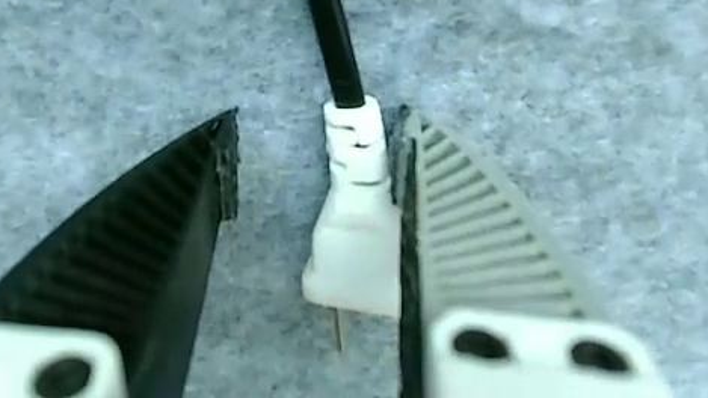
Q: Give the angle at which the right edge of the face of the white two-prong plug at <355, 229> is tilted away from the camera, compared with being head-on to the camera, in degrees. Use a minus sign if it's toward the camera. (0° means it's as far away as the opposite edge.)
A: 3
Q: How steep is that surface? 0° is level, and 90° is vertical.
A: 4 degrees.
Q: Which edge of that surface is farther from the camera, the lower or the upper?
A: Lower.
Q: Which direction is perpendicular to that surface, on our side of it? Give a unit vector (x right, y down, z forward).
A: (0.04, 0.66, -0.75)
